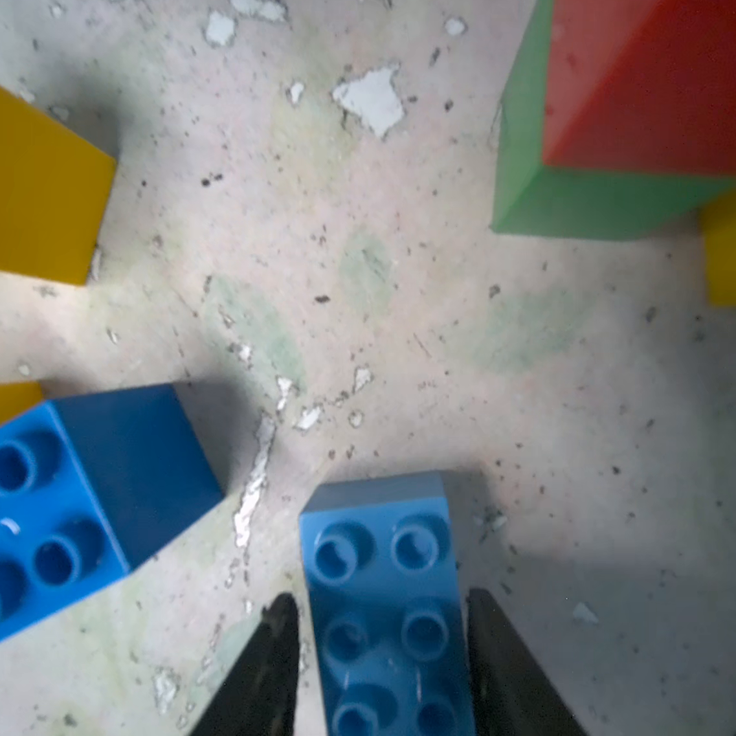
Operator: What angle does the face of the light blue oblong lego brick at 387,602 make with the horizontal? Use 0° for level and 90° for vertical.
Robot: 3°.
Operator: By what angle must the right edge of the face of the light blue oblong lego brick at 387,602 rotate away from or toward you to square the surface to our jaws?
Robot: Turn it 5° away from me.
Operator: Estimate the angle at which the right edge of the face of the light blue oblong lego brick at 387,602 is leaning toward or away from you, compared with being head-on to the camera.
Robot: 4° toward.
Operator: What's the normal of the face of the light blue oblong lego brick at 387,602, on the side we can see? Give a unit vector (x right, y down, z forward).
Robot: (-0.10, 0.00, -0.99)
